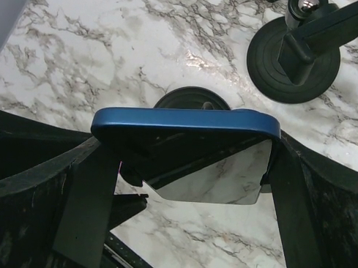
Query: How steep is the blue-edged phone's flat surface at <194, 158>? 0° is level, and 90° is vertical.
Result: 65 degrees
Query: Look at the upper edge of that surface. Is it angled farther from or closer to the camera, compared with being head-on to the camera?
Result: closer
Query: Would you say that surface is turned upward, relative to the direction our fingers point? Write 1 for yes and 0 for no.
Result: 0
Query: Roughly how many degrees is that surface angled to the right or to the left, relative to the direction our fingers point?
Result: 3 degrees left
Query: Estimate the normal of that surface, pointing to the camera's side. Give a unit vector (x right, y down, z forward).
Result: (-0.09, 0.91, -0.40)
